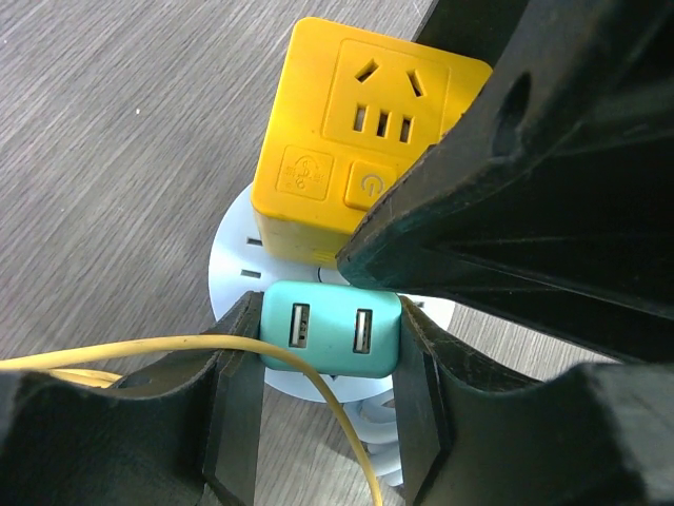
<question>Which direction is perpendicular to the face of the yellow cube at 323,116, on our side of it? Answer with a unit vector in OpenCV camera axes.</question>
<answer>x=0.11, y=-0.17, z=-0.98</answer>
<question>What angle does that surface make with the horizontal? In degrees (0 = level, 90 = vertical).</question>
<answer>11 degrees.</answer>
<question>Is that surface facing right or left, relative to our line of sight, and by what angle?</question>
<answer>6 degrees right.</answer>
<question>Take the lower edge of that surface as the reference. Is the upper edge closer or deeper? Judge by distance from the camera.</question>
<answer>Deeper.</answer>
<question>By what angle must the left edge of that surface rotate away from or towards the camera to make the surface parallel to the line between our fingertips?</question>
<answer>Turn it 6 degrees away from the camera.</answer>
